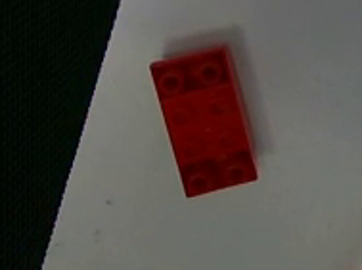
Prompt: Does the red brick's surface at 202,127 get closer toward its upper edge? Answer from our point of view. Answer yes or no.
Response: yes

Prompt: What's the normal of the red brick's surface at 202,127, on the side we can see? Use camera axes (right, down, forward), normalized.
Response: (-0.05, 0.48, -0.87)

